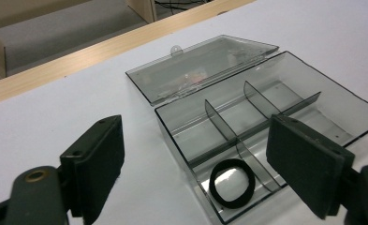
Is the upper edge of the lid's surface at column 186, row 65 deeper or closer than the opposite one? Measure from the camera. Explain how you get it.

Normal (right, down, forward): (-0.03, -0.64, -0.76)
Result: deeper

